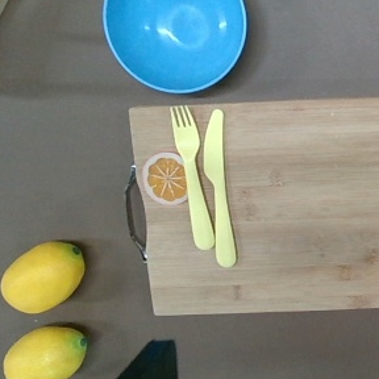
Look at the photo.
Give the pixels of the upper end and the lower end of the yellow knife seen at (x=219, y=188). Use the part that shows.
(x=210, y=110) and (x=228, y=266)

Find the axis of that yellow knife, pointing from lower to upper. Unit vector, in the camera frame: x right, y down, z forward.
(-0.12, -0.97, -0.20)

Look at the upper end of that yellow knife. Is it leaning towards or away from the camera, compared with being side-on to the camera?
towards the camera

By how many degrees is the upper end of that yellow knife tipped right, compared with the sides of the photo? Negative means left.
-6

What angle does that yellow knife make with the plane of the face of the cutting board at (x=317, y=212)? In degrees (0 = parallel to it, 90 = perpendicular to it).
1 degree

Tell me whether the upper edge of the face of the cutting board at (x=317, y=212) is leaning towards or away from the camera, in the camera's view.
towards the camera

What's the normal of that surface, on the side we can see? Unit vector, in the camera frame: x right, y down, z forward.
(-0.30, 0.25, -0.92)

